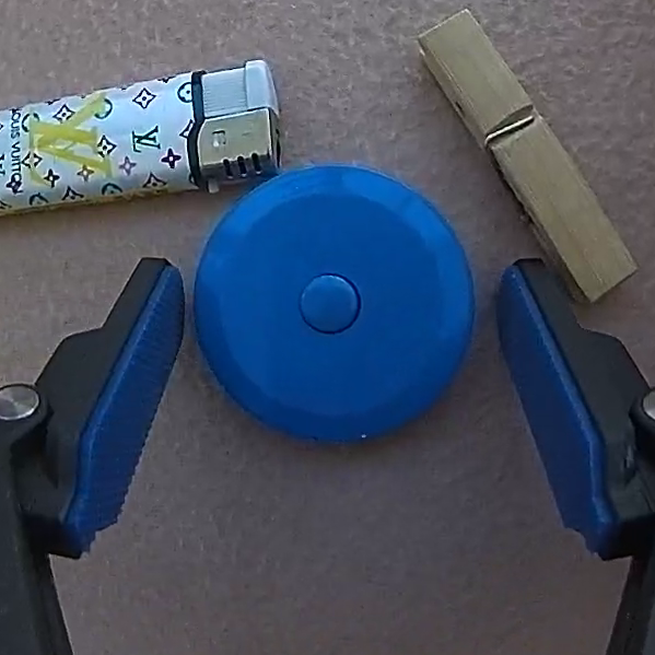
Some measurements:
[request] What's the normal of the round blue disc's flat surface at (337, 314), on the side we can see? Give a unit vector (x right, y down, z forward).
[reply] x=-0.08, y=0.09, z=-0.99
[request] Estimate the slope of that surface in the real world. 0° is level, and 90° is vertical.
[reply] 4°.
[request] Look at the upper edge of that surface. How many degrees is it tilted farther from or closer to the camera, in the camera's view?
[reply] 4° closer to the camera.
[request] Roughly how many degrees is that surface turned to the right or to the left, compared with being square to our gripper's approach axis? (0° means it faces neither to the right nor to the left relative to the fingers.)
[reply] 5° to the left.
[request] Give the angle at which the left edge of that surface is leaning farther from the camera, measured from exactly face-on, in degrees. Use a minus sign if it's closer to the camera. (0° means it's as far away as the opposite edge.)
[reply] 4
